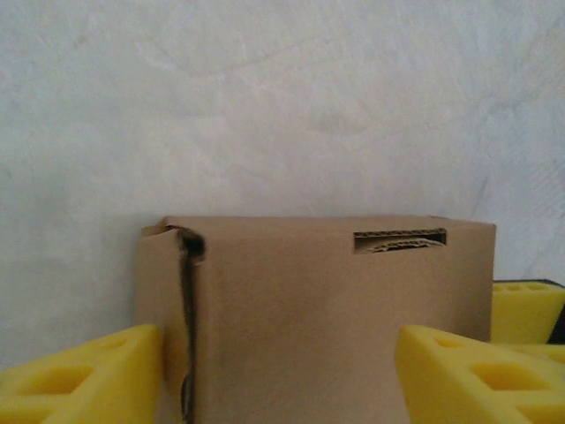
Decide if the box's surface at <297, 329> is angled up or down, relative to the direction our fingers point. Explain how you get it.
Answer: Normal (right, down, forward): [0.60, 0.04, -0.80]
Fingers: [-0.02, -0.44, 0.90]
Result: Up
